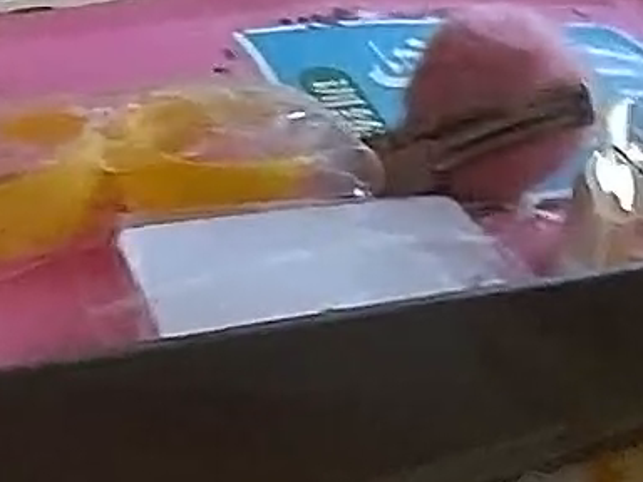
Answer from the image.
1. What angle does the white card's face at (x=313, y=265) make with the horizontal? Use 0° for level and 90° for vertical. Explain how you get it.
Normal (right, down, forward): x=0.18, y=-0.82, z=-0.54
Up: x=0.16, y=-0.82, z=-0.55
Result: 1 deg.
